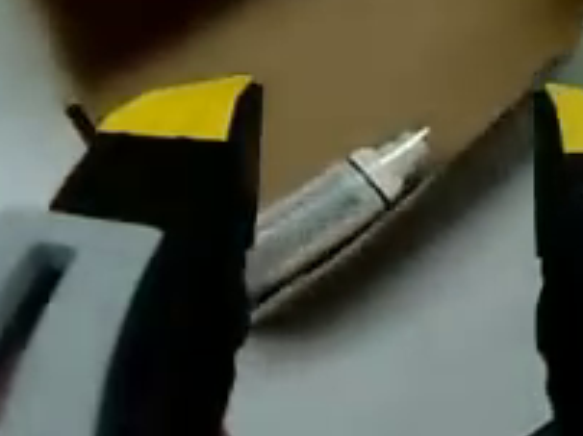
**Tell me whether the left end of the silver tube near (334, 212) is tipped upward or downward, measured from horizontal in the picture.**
down

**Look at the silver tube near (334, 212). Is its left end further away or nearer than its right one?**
nearer

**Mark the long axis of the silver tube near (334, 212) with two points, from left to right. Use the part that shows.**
(235, 283) and (429, 135)

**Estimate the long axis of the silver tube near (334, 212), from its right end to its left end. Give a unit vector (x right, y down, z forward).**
[-0.76, 0.60, -0.23]

